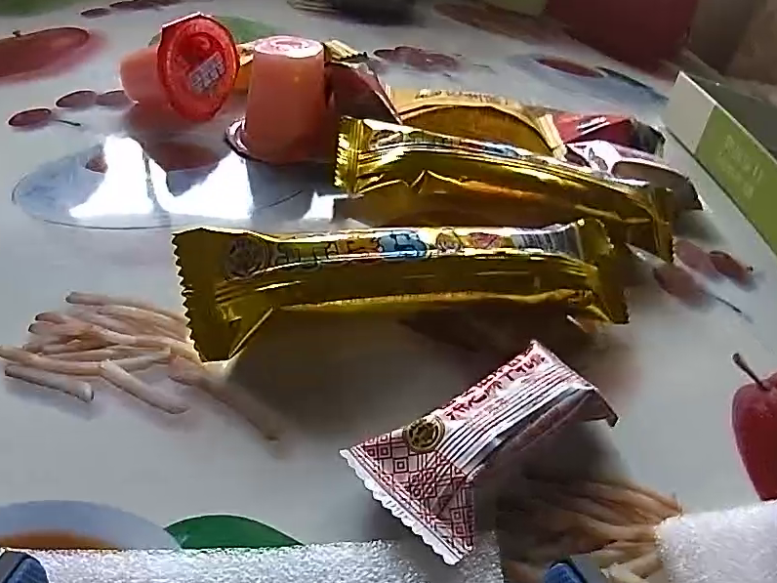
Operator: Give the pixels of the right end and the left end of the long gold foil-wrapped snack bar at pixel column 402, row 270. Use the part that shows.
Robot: column 625, row 262 and column 177, row 289
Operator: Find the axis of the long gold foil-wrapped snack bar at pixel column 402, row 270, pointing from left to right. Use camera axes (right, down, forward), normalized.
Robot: (0.96, -0.07, 0.27)
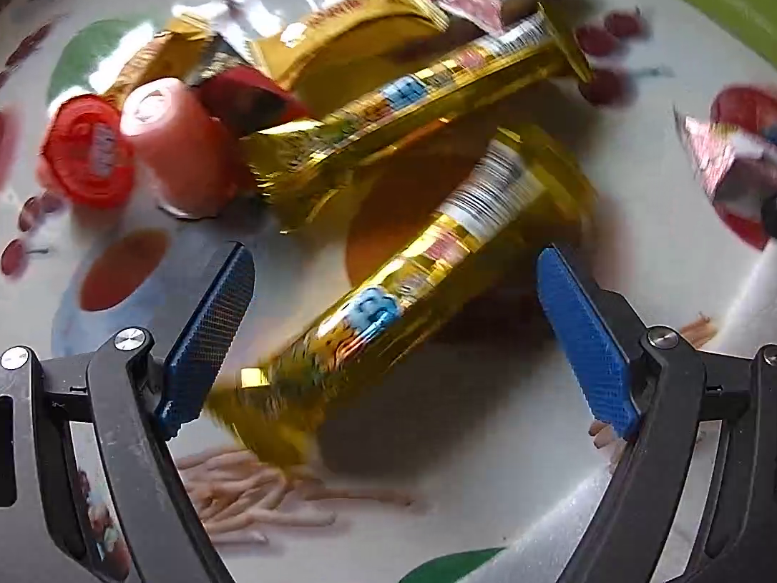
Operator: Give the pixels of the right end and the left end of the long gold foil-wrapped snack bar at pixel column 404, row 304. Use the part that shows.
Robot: column 566, row 152 and column 228, row 436
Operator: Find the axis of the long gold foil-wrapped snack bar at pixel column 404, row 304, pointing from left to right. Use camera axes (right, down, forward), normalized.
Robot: (0.76, -0.65, 0.00)
